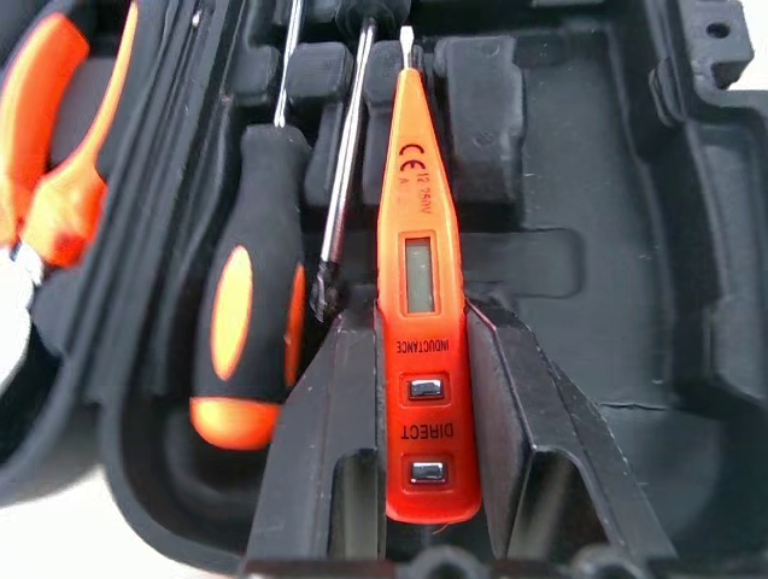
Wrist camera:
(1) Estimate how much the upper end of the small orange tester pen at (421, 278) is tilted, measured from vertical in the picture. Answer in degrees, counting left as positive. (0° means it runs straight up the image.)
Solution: 3
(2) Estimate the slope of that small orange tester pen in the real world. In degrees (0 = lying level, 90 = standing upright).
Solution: 1°
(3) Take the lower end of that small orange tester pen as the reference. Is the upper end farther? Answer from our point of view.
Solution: Yep
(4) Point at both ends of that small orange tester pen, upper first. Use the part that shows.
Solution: (408, 26) and (432, 524)
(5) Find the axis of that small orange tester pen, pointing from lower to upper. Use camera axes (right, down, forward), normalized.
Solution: (-0.02, -0.93, 0.37)
